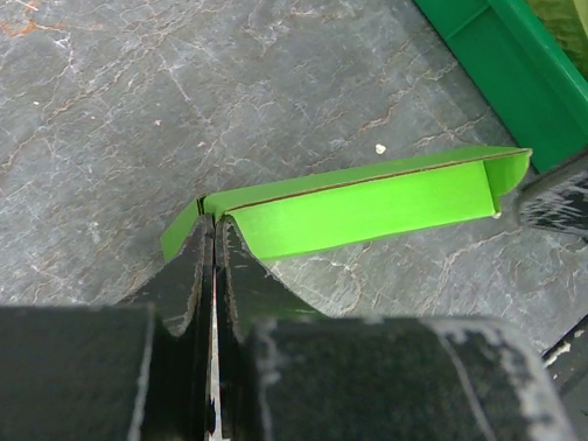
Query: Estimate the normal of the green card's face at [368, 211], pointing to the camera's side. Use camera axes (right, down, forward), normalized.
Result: x=0.43, y=0.25, z=-0.87
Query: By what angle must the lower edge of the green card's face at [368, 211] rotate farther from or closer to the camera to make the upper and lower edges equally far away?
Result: Turn it closer to the camera by 16 degrees.
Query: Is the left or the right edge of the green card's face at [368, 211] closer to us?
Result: The left edge.
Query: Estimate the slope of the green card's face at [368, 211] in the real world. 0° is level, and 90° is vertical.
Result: 27 degrees.
